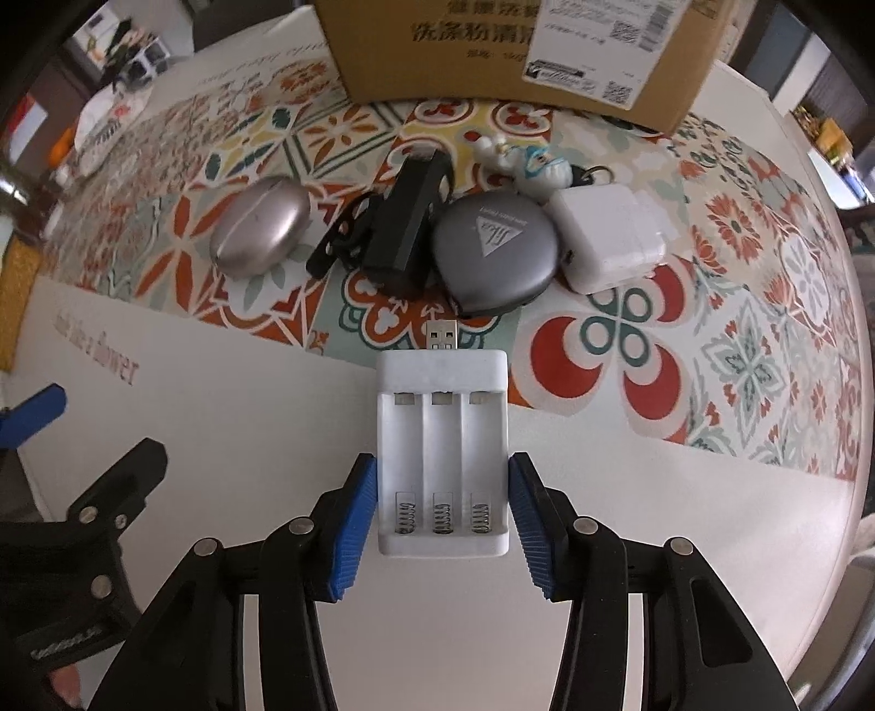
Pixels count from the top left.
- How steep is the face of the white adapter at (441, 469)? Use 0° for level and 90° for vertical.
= 4 degrees
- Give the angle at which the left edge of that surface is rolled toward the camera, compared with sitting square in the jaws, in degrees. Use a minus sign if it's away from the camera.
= -1
